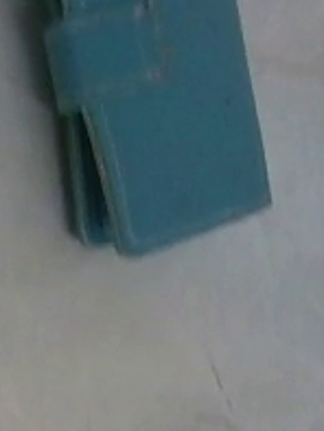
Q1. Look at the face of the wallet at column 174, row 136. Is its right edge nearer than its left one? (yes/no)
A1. No

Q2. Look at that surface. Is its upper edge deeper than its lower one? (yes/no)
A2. Yes

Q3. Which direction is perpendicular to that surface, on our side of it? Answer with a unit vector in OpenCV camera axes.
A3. (0.79, -0.20, -0.58)

